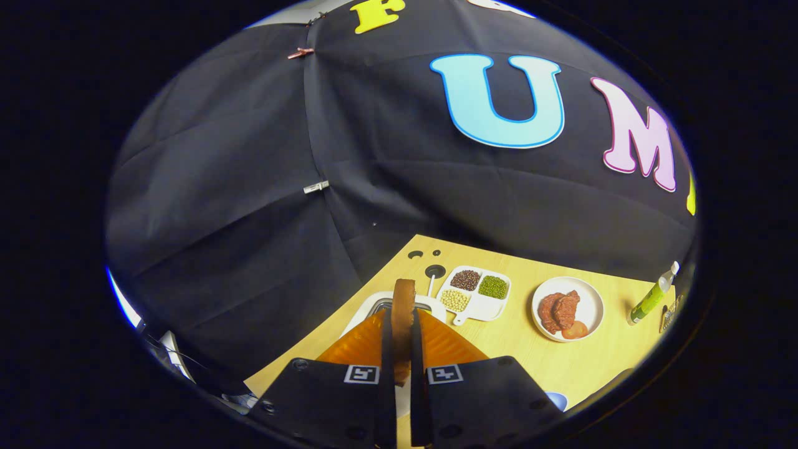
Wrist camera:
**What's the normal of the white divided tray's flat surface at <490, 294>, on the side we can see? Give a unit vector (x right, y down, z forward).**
x=-0.14, y=-0.84, z=-0.52

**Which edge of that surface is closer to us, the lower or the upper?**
lower

